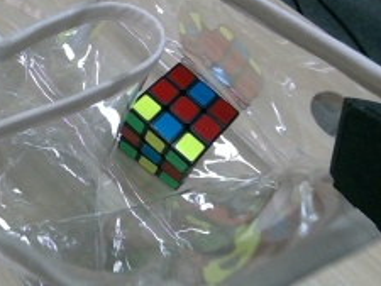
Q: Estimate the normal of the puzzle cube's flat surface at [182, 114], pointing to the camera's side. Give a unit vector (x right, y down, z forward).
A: (0.29, -0.37, -0.88)
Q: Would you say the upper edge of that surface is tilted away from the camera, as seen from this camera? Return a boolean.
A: True
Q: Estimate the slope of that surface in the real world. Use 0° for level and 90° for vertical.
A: 1 deg.
